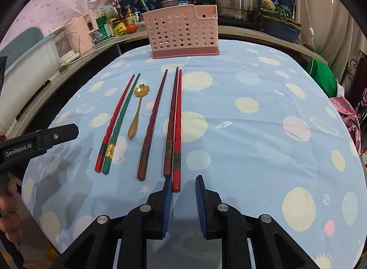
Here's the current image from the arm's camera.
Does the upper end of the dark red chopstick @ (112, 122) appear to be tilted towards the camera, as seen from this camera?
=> No
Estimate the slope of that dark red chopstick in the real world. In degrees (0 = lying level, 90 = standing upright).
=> 1 deg
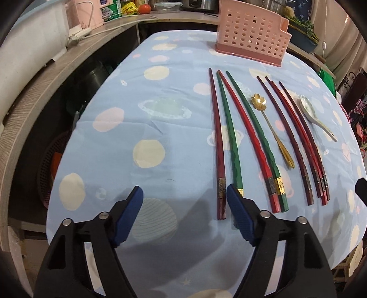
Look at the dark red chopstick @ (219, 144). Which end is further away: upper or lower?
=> Upper
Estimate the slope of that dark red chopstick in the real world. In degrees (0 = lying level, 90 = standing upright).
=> 0 deg
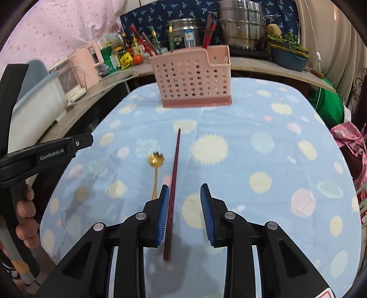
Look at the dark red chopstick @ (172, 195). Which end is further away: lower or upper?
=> Upper
